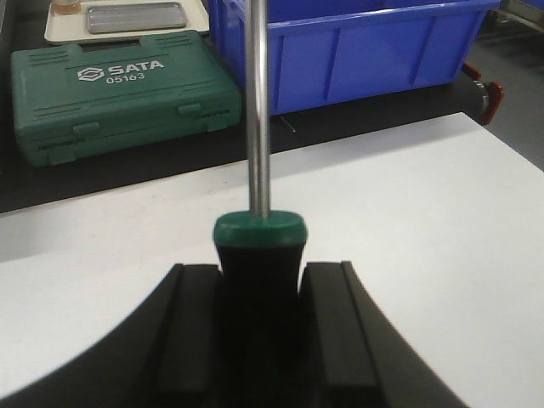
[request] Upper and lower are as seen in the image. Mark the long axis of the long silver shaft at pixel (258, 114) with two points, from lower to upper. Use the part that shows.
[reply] (260, 217) and (255, 0)
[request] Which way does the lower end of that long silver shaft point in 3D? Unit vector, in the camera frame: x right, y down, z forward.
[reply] (0.02, 1.00, -0.02)
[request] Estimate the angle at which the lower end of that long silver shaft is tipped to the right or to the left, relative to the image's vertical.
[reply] To the right by 1°
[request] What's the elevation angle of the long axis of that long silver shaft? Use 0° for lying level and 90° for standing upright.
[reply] 44°
